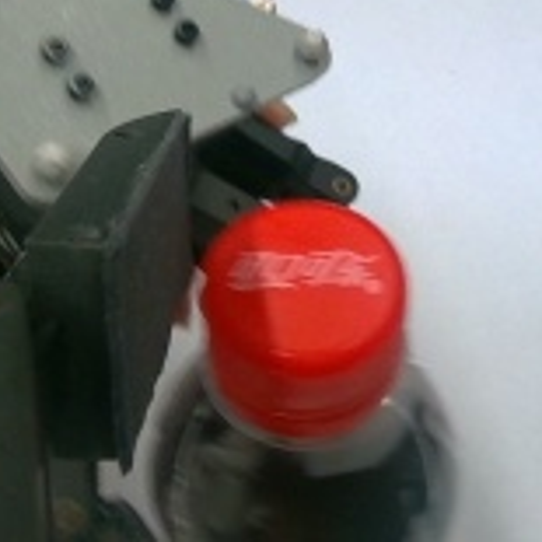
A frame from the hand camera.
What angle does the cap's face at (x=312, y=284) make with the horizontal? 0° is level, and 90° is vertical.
3 deg.
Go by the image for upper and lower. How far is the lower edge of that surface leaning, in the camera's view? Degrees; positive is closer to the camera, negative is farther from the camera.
35
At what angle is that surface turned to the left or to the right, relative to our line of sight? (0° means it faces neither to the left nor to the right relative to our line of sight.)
Left by 2 deg.
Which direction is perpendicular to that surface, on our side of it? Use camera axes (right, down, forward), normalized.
[-0.07, -0.59, -0.81]
